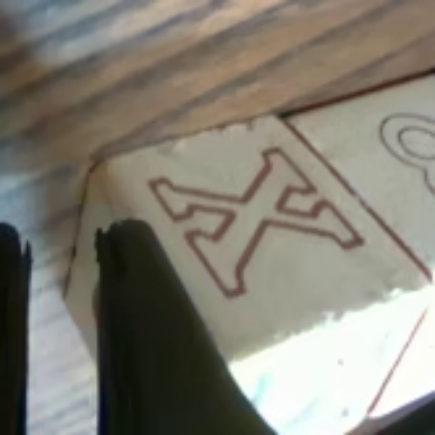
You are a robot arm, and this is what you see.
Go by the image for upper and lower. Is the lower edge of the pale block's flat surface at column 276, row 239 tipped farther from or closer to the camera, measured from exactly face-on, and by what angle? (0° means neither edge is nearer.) 39° closer to the camera
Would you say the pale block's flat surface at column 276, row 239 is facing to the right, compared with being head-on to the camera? yep
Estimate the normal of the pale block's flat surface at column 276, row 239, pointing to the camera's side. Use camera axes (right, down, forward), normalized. x=0.19, y=-0.63, z=-0.75
